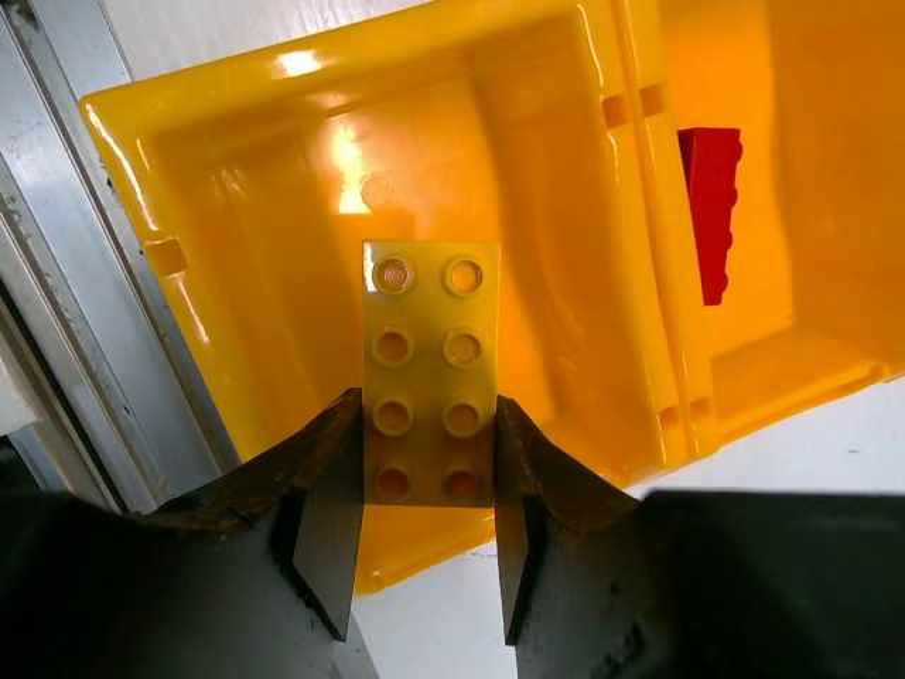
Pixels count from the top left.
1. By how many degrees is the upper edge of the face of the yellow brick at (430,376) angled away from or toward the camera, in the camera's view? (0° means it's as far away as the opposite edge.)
toward by 9°
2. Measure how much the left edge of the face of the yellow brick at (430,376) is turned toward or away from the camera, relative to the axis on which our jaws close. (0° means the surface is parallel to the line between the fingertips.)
toward by 1°
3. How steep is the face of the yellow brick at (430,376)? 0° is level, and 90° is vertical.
17°
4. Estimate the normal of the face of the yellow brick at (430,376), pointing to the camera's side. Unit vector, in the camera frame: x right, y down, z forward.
(0.01, 0.09, -1.00)
